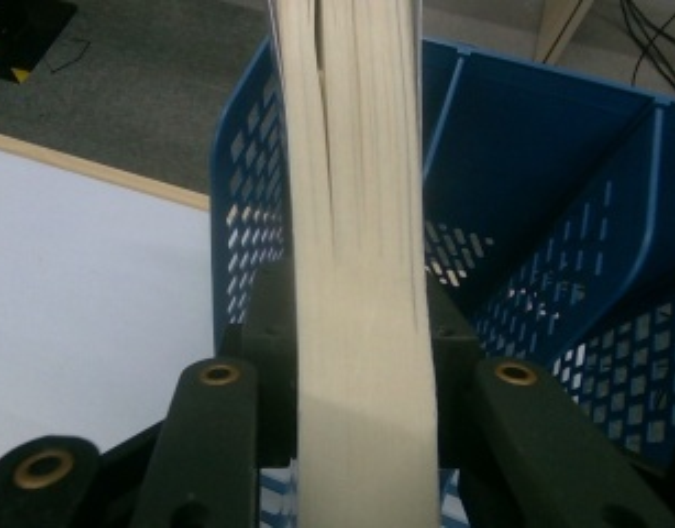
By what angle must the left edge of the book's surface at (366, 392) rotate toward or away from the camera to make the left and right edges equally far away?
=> turn it away from the camera by 8°
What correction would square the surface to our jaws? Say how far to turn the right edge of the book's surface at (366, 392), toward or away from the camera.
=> turn it away from the camera by 1°
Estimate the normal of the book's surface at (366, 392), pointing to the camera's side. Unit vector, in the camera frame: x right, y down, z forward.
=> [0.08, -0.26, -0.96]
